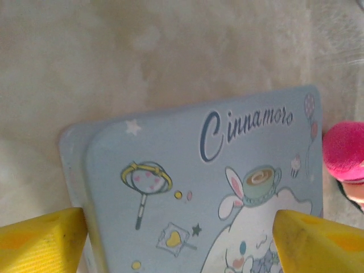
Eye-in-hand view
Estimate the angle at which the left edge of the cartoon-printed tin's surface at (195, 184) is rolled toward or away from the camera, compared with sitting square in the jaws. toward the camera by 34°
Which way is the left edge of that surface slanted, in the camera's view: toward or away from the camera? toward the camera
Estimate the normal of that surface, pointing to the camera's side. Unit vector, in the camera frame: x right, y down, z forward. (0.57, 0.04, -0.82)
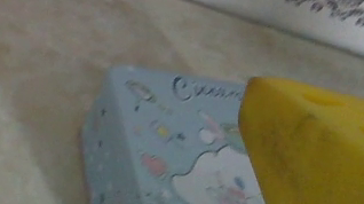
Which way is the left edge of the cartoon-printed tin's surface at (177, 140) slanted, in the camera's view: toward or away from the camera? toward the camera
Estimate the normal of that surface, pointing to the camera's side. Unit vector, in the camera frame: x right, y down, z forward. (0.46, -0.62, -0.64)
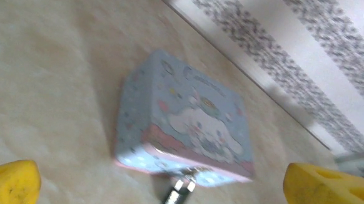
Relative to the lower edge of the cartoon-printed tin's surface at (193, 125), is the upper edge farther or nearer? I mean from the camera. farther
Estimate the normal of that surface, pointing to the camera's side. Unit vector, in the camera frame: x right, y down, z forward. (0.69, -0.38, -0.62)
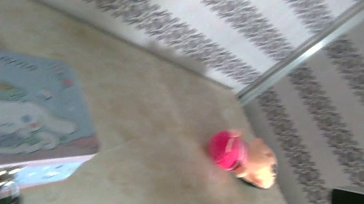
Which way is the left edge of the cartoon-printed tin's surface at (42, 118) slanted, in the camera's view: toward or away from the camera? toward the camera
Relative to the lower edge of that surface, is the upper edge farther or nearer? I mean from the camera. farther
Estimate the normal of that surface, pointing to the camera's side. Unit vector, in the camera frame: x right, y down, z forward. (0.66, -0.55, -0.51)
